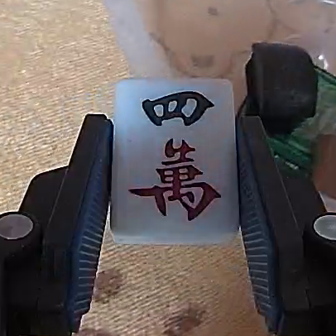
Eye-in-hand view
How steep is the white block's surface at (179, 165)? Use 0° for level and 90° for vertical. 9°.
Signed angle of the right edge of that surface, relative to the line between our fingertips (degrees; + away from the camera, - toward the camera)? 6
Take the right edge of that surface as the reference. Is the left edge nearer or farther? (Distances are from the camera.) Nearer.
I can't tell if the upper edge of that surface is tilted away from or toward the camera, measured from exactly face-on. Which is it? Away.
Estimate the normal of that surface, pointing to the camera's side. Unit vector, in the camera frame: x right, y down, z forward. [0.12, -0.31, -0.94]
